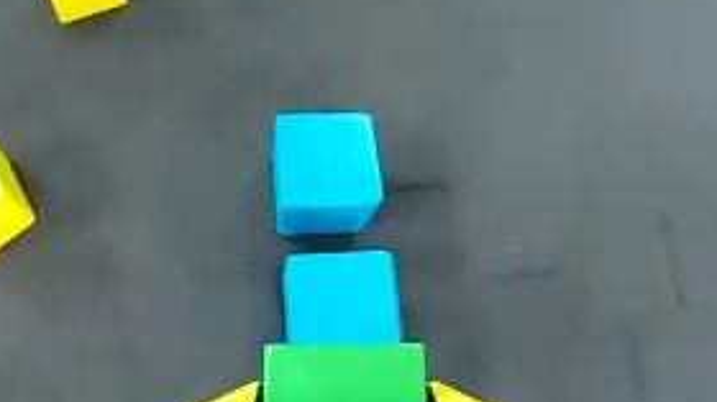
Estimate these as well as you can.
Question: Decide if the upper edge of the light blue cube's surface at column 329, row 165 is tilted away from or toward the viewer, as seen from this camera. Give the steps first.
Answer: Normal (right, down, forward): x=0.13, y=-0.34, z=-0.93
Result: Away from the viewer.

